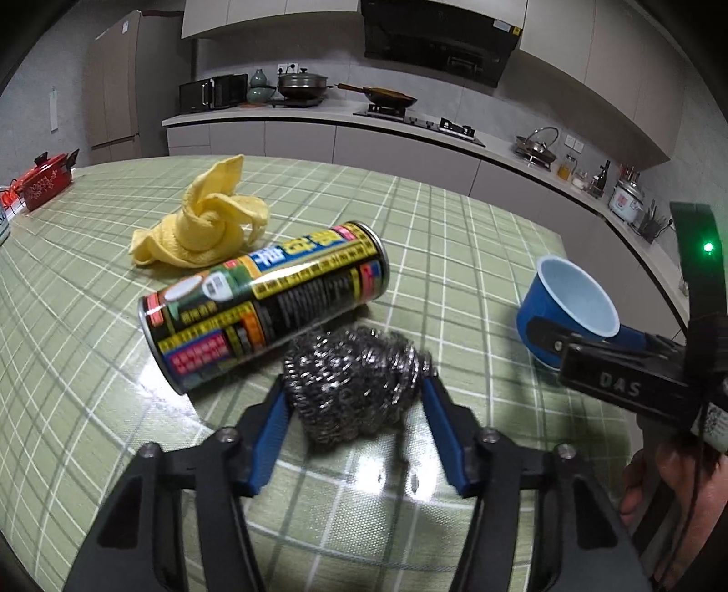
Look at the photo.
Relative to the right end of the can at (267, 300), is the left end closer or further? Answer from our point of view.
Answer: closer
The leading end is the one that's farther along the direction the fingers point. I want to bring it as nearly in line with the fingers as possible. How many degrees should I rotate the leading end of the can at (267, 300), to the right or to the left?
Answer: turn it 55 deg left
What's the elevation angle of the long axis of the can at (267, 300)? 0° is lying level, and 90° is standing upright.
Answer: 3 deg
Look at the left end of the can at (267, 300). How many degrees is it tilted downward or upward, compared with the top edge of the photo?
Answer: 25 deg down
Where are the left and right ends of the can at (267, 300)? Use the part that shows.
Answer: (152, 356) and (385, 249)
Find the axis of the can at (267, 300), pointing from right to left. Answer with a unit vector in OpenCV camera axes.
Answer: (-0.77, 0.39, -0.51)
